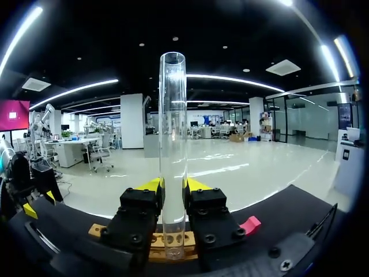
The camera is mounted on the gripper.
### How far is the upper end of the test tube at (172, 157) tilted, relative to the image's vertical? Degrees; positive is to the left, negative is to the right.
1

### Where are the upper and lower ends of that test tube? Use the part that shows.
(173, 52) and (175, 259)

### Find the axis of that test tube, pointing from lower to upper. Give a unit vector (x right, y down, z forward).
(-0.01, -1.00, 0.02)

